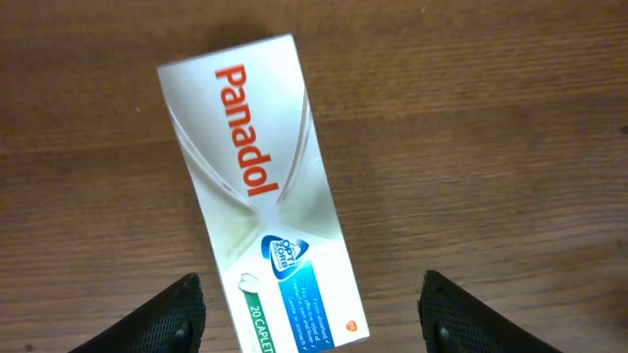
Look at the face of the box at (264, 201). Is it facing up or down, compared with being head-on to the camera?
down

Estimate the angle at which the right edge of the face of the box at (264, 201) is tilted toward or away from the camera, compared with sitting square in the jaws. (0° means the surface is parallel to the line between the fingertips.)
away by 2°

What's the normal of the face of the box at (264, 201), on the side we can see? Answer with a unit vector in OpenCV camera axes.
[0.03, 0.07, -1.00]

